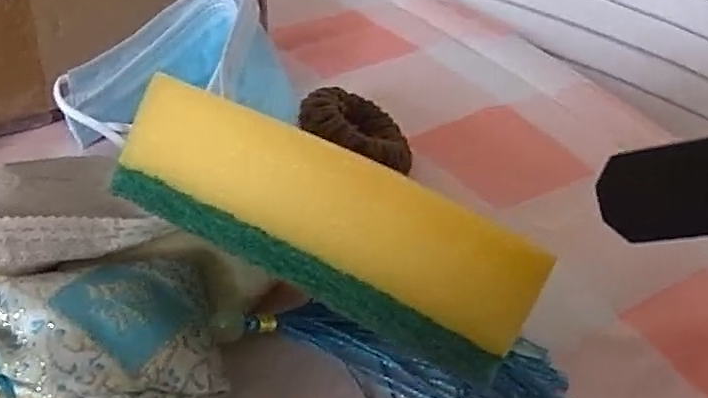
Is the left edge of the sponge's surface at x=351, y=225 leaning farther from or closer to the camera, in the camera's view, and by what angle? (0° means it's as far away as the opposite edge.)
farther from the camera by 5 degrees

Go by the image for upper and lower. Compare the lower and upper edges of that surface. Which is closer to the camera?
the upper edge

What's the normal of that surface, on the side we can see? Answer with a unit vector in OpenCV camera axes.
x=-0.08, y=0.11, z=-0.99

